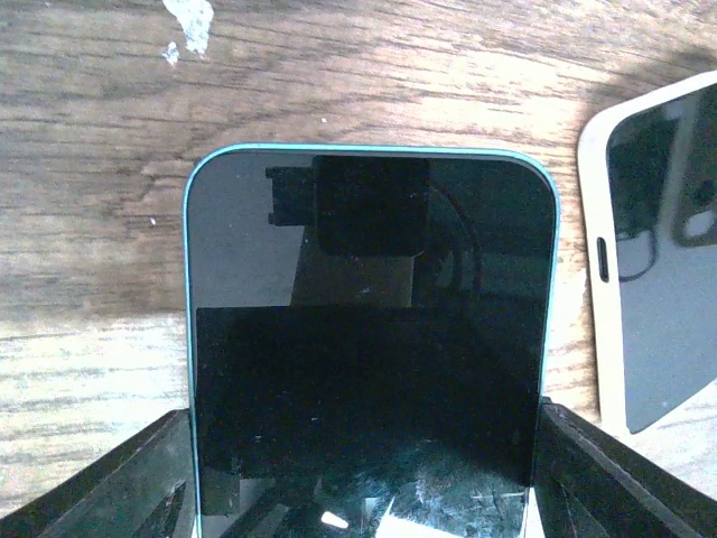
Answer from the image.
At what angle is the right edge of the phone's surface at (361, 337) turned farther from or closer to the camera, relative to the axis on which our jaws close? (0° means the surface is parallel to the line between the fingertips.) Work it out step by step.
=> Normal (right, down, forward): (0.04, 0.13, -0.99)
Line between the fingertips: (1.00, -0.01, -0.02)
Result: 3° farther from the camera.
